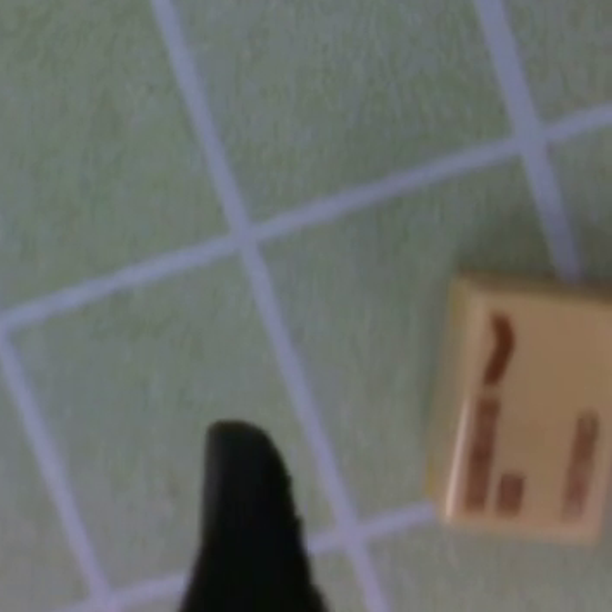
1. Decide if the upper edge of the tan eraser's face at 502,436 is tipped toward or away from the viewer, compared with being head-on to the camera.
toward
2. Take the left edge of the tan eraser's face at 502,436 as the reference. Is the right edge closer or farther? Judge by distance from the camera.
farther
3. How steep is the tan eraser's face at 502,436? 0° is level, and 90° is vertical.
3°
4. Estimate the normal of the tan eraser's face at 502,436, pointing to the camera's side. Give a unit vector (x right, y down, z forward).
x=0.08, y=0.25, z=-0.96
